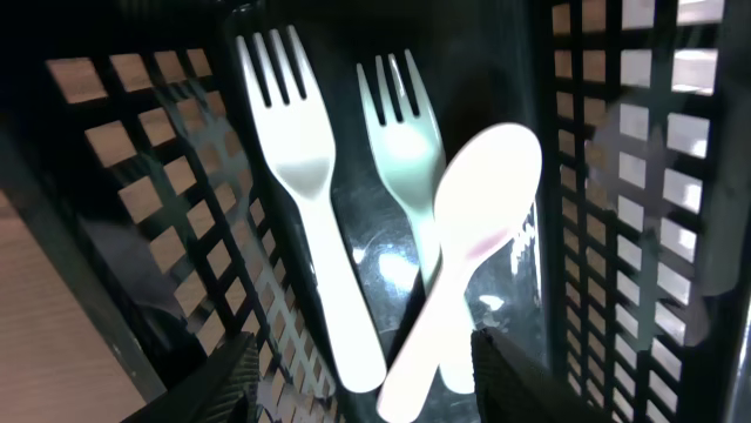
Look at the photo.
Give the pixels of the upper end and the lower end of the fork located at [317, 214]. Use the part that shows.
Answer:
[267, 30] and [367, 391]
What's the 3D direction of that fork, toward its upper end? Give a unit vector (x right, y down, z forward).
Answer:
x=-0.19, y=-0.90, z=-0.38
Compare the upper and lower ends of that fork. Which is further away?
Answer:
lower
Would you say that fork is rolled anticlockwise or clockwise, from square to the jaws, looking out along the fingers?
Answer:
anticlockwise
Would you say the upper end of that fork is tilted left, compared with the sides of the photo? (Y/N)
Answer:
Y
